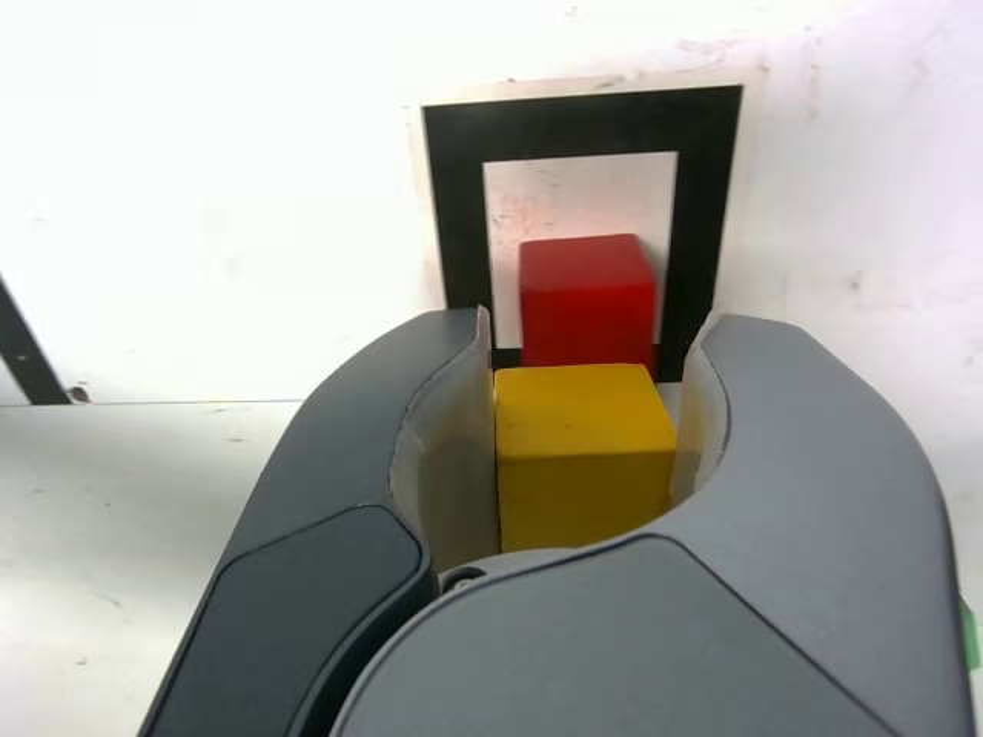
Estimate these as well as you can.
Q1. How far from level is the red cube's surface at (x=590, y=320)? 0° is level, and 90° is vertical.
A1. 3 degrees

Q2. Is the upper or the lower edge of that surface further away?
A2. lower

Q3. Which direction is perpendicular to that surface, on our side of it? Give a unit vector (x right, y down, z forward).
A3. x=-0.05, y=0.49, z=-0.87

